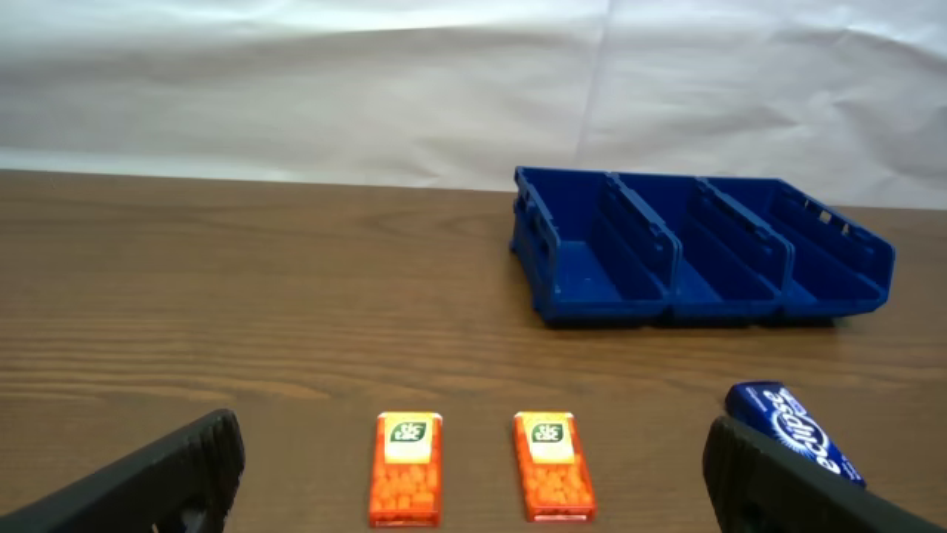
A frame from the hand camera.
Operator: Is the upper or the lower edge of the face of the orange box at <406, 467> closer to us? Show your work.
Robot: Normal (right, down, forward): (0.04, -0.79, -0.61)
Result: The lower edge
